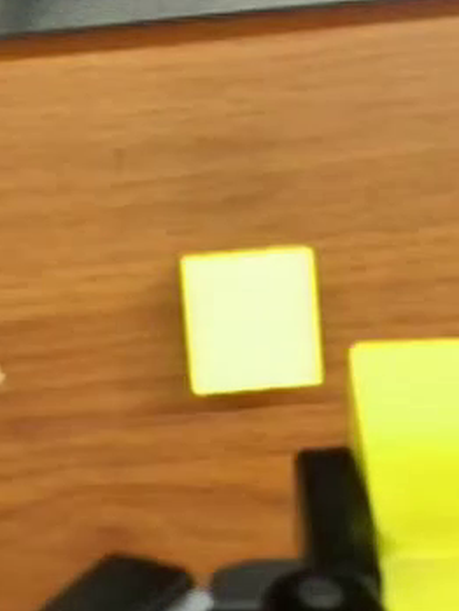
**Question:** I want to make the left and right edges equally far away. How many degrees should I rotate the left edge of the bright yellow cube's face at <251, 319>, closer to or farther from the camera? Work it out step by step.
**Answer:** Normal (right, down, forward): x=0.00, y=0.08, z=-1.00
Result: turn it 1 degree farther from the camera

